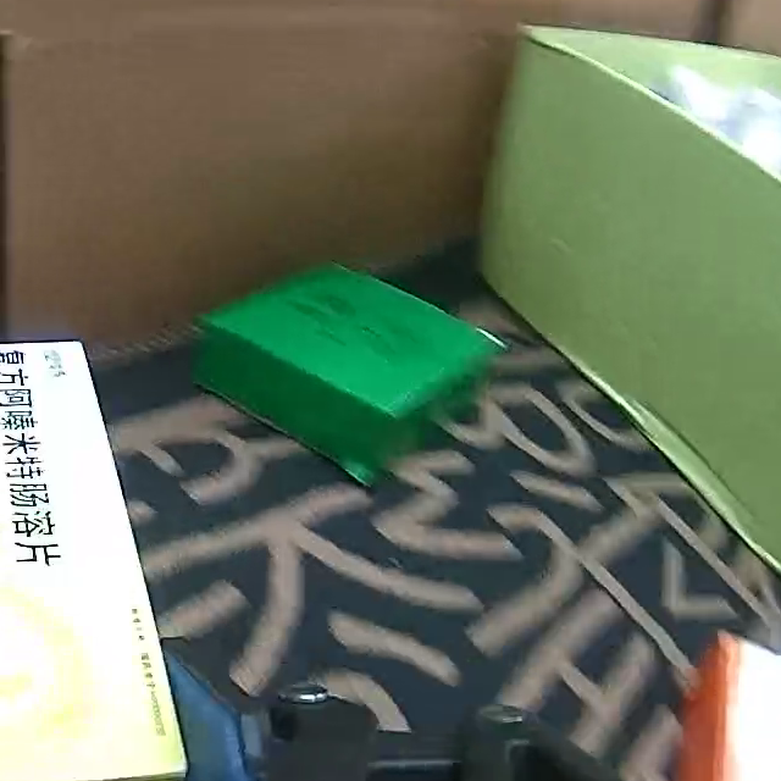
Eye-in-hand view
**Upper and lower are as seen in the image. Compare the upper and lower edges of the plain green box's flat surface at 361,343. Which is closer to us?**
lower

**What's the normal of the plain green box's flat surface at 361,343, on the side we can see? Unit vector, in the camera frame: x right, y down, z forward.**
(0.22, -0.84, -0.50)

